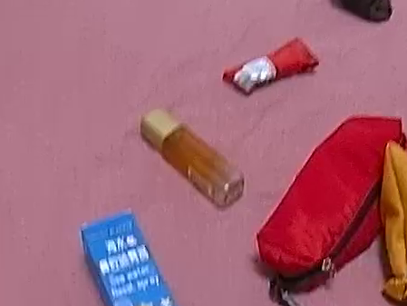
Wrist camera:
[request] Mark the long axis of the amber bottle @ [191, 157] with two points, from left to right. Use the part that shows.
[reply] [144, 114] and [238, 199]
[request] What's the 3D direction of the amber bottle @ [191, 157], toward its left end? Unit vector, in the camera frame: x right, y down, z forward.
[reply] [-0.68, -0.60, 0.42]
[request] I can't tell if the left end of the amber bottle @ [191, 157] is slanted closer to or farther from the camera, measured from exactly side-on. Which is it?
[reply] farther
